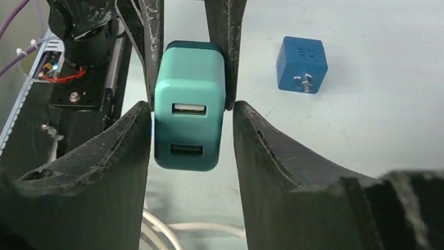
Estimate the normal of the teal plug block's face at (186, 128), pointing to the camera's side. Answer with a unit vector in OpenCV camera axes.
(0.03, 0.55, -0.84)

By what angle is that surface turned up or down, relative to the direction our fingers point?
Up by 27 degrees.

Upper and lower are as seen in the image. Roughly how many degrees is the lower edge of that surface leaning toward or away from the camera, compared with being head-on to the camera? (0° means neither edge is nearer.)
Away by 34 degrees.

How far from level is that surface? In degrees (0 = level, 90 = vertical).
70 degrees.

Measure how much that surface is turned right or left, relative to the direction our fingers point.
Left by 2 degrees.

